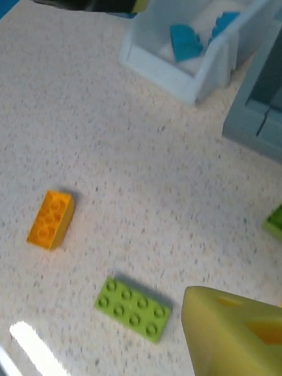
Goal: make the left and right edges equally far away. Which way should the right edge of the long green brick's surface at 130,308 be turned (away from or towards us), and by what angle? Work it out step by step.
Normal (right, down, forward): x=-0.15, y=-0.42, z=-0.90
Result: turn it 10° away from us
